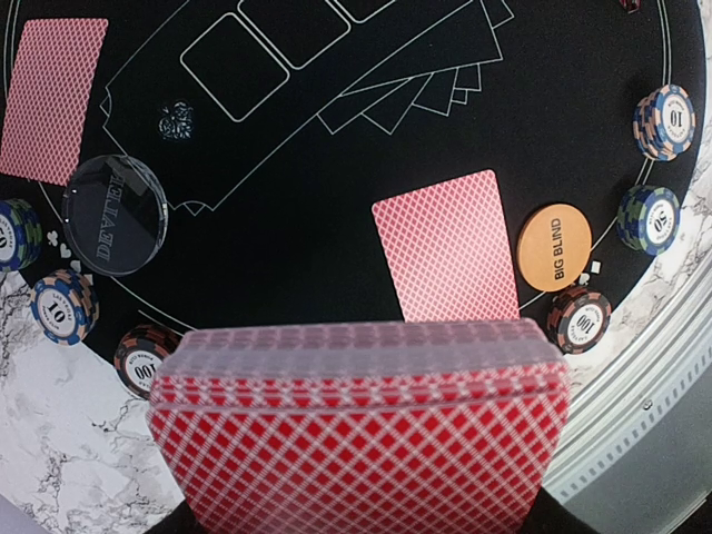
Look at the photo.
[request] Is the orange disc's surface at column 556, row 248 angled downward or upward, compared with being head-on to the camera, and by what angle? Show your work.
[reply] Normal (right, down, forward): [0.05, 0.29, -0.96]
Result: down by 17°
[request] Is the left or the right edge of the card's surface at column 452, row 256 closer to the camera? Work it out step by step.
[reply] Normal (right, down, forward): [0.07, 0.30, -0.95]
Result: left
